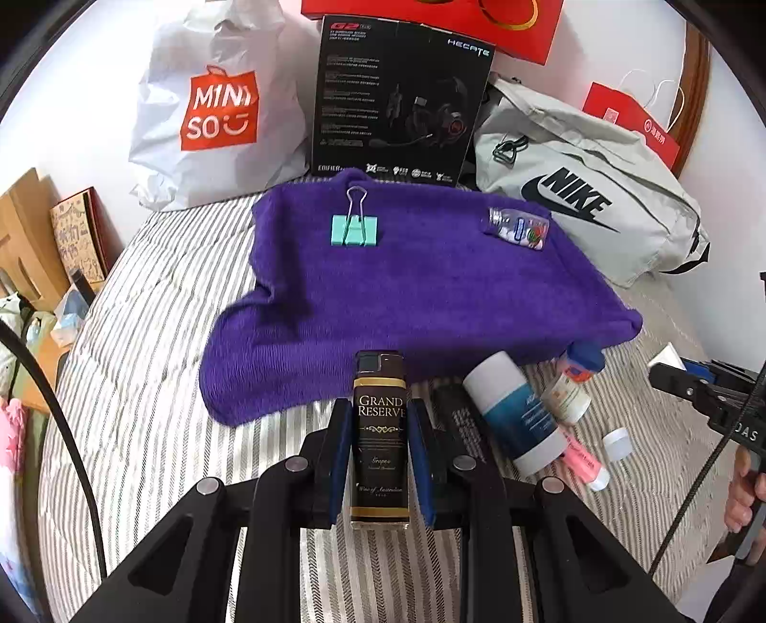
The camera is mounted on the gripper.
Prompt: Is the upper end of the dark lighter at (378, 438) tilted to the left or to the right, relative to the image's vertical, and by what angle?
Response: 0°.

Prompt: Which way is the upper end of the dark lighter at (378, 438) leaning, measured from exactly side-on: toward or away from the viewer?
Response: Away.

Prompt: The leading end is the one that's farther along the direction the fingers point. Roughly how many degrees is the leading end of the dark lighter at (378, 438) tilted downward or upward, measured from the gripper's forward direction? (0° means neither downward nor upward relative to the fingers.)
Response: Up by 40°.

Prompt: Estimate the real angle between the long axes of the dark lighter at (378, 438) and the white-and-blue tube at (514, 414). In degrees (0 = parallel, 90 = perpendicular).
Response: 26°.

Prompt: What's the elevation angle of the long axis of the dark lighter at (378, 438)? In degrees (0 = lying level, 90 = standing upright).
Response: 2°.

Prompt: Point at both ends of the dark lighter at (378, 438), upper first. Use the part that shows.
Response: (377, 350) and (379, 524)

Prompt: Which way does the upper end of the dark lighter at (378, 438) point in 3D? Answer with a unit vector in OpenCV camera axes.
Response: [-0.02, -0.79, 0.62]

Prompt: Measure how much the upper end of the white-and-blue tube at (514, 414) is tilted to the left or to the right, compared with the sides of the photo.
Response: Left by 32°.

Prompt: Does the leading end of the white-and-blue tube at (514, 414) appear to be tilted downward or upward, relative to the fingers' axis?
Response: Up.

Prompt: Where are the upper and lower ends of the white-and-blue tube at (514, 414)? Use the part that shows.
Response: (480, 362) and (546, 466)

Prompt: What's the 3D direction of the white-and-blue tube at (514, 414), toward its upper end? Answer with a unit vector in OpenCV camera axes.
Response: [-0.45, -0.73, 0.52]

